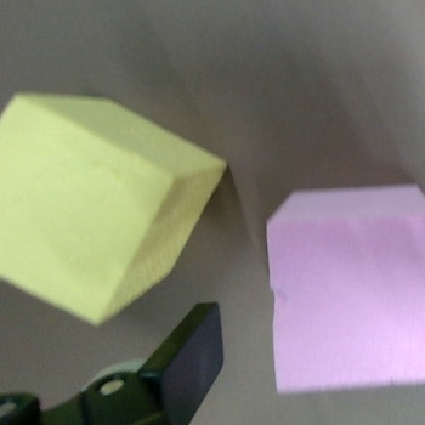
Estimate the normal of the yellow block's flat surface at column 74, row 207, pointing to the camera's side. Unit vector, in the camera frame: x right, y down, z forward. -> [-0.29, 0.18, -0.94]
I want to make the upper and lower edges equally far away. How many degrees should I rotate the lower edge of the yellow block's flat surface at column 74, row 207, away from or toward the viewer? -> Turn it toward the viewer by 10 degrees.
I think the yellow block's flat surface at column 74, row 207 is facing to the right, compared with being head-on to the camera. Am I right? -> No.
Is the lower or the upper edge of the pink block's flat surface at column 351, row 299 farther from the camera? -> The lower edge.
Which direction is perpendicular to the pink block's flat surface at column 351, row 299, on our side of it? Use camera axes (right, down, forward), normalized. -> [-0.30, 0.19, -0.93]
